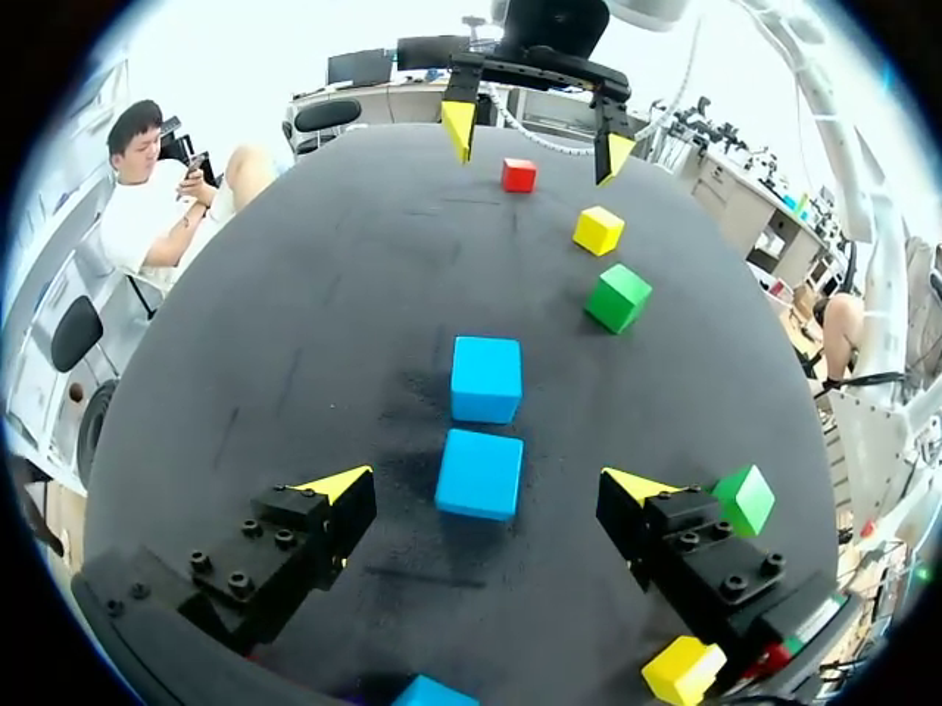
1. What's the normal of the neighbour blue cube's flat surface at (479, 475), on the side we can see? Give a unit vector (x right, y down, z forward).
x=0.05, y=-0.57, z=-0.82
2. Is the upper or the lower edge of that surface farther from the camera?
Upper
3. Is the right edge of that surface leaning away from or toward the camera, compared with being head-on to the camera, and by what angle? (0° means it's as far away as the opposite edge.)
Away by 4 degrees
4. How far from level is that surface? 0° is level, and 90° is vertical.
1 degree
